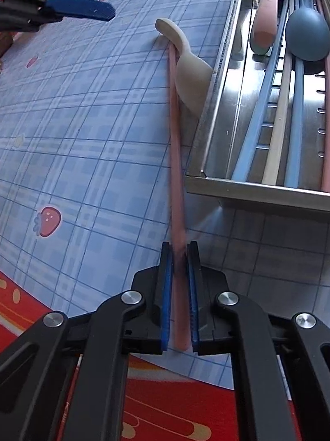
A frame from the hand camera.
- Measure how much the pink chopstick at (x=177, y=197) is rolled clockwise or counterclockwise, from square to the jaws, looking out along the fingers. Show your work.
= Ends: upper (x=171, y=42); lower (x=182, y=351)
Axis, lower to upper (right, down, forward): (-0.02, -0.96, 0.27)
Fingers: (0.05, -0.39, 0.92)
Result: counterclockwise by 3°
